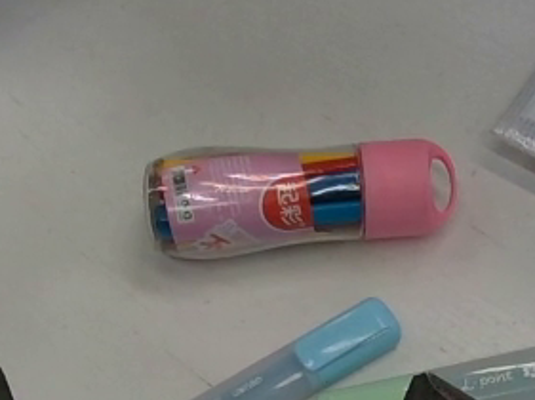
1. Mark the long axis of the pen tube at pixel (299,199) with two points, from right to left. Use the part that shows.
(456,188) and (147,209)
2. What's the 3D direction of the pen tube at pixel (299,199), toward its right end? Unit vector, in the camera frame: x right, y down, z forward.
(1.00, -0.07, -0.03)
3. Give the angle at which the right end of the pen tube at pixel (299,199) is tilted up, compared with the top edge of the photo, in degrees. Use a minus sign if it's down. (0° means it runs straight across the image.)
4
